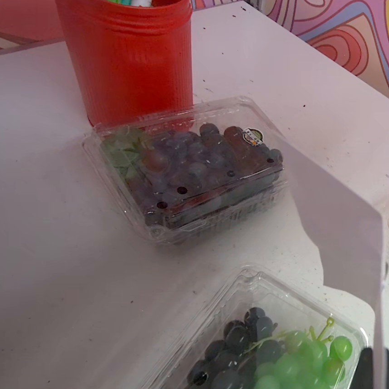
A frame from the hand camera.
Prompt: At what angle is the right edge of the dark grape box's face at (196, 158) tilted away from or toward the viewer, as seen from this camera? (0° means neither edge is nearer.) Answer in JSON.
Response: {"direction": "toward", "degrees": 7}

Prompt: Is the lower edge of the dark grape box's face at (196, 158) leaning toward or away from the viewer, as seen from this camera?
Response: Toward

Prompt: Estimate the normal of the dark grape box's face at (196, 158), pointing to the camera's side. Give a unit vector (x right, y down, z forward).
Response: (-0.11, -0.65, -0.75)

